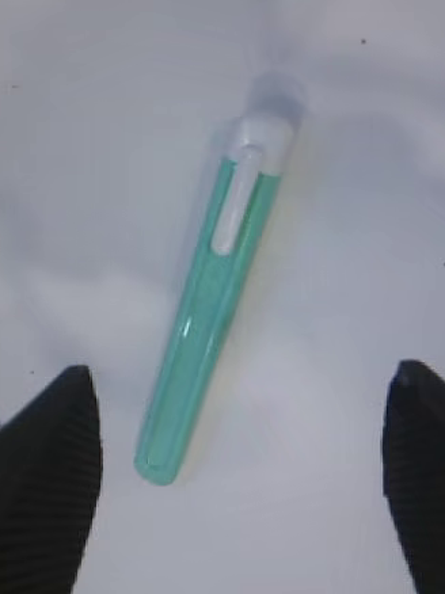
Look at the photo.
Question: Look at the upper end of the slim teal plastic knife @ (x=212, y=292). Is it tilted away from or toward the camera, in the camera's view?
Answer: Toward the camera.

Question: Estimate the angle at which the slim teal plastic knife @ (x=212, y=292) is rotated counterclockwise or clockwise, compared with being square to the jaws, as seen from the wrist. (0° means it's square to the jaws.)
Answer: Clockwise by 16°.

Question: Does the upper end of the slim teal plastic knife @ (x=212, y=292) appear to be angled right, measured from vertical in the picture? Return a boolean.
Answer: True

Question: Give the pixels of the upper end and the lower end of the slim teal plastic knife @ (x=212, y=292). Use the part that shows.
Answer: (x=270, y=113) and (x=150, y=481)

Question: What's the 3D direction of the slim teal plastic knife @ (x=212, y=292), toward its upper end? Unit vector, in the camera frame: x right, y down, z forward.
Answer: [0.27, -0.79, -0.55]

